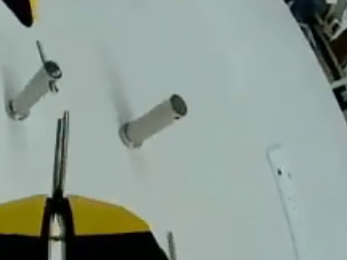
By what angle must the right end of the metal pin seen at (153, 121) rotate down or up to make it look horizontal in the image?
turn it 33 degrees down

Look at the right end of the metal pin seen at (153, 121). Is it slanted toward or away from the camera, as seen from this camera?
toward the camera

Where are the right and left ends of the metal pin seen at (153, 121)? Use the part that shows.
(184, 101) and (122, 141)

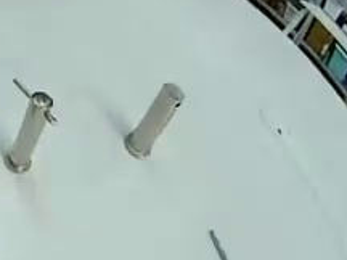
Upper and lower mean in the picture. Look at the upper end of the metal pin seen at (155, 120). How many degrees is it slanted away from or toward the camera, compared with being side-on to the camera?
34 degrees toward the camera

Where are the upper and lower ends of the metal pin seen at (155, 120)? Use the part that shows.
(177, 85) and (131, 154)

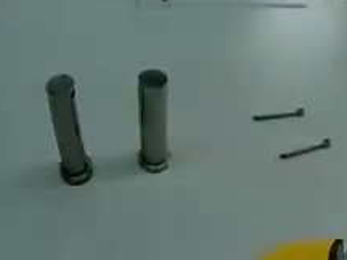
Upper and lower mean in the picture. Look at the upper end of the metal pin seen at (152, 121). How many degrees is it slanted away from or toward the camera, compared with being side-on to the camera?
39 degrees toward the camera

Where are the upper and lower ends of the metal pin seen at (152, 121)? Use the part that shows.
(153, 70) and (155, 172)

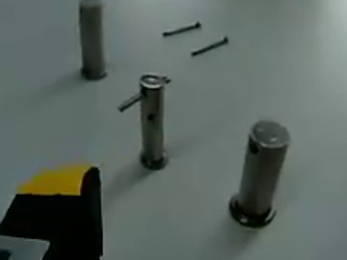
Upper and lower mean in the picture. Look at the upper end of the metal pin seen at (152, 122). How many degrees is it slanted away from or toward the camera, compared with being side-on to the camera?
43 degrees toward the camera

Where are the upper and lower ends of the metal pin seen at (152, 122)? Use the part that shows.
(152, 74) and (153, 169)

